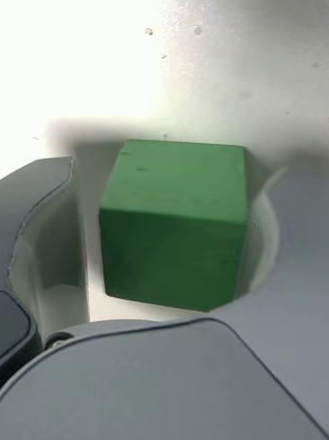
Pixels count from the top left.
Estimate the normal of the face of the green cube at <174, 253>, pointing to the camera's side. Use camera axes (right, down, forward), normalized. (-0.13, 0.54, -0.83)
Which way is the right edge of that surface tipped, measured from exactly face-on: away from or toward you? Toward me
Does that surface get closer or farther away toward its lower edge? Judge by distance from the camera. Farther away
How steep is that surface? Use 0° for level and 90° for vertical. 6 degrees
